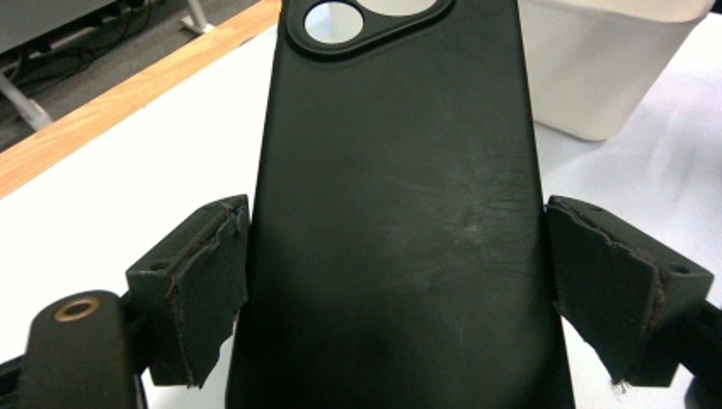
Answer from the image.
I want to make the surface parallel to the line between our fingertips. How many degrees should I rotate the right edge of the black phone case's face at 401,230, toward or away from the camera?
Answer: turn it away from the camera by 2°
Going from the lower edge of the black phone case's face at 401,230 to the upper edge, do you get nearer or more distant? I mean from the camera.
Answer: more distant
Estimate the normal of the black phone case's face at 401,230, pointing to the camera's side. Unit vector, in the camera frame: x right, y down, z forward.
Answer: (-0.03, -0.32, -0.95)
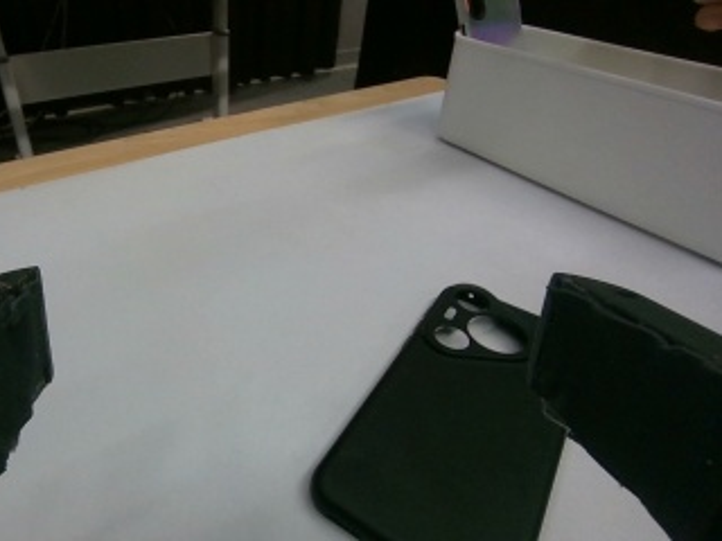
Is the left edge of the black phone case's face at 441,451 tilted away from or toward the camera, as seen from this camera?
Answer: toward the camera
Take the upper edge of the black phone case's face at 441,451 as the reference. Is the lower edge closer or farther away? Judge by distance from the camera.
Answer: closer
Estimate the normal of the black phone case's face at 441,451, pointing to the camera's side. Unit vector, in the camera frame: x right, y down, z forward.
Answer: (0.18, -0.79, -0.59)
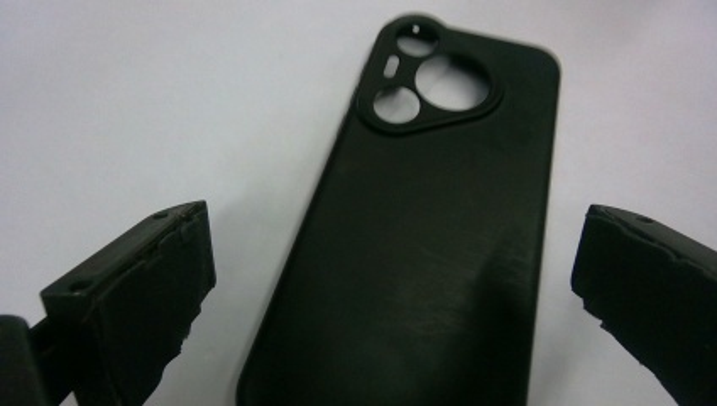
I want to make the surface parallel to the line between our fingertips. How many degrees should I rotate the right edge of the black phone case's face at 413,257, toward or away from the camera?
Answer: turn it toward the camera by 1°
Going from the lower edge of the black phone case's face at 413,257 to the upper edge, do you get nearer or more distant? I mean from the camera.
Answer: more distant
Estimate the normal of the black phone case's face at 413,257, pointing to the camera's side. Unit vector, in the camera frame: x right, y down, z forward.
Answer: (0.01, -0.42, -0.91)
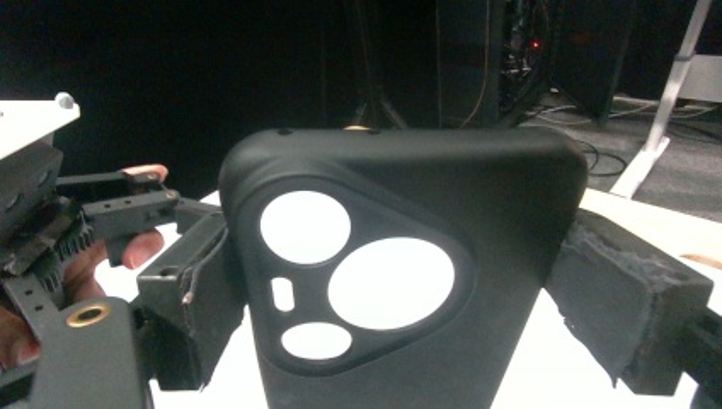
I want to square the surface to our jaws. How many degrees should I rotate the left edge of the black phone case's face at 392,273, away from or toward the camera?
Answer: turn it away from the camera by 6°
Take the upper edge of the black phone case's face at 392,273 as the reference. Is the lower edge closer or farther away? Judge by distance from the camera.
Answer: farther away
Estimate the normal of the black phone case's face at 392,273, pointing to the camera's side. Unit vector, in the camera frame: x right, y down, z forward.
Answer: (0.11, 0.44, -0.89)
